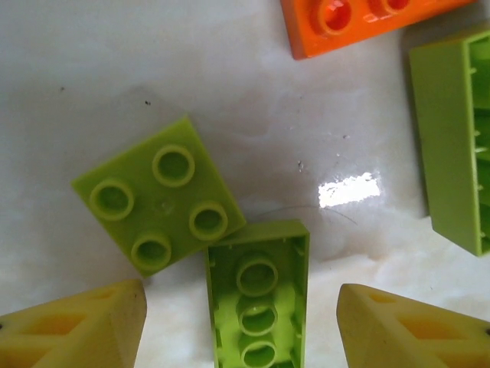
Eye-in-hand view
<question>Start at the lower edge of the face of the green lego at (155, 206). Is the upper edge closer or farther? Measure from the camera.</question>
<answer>closer</answer>
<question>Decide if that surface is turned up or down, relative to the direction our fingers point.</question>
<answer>up</answer>
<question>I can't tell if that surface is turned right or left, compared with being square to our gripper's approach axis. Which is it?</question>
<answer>right</answer>
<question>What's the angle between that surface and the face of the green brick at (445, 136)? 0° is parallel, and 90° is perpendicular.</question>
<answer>88 degrees</answer>
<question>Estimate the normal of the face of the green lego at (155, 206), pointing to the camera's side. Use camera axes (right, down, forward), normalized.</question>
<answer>x=0.16, y=0.26, z=-0.95</answer>
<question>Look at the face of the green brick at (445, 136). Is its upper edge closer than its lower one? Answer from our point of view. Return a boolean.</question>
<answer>true</answer>
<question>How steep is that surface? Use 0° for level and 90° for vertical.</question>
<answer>88 degrees</answer>
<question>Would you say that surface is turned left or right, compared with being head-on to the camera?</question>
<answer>left</answer>
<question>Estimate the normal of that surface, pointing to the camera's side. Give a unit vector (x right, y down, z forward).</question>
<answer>x=-0.92, y=0.37, z=-0.09</answer>
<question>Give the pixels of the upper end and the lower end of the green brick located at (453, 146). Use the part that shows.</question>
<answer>(444, 35) and (462, 254)</answer>
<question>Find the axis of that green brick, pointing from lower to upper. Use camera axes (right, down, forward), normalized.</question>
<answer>x=-0.31, y=-0.89, z=-0.33</answer>
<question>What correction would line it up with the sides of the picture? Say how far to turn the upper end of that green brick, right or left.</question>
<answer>turn it 5 degrees right</answer>
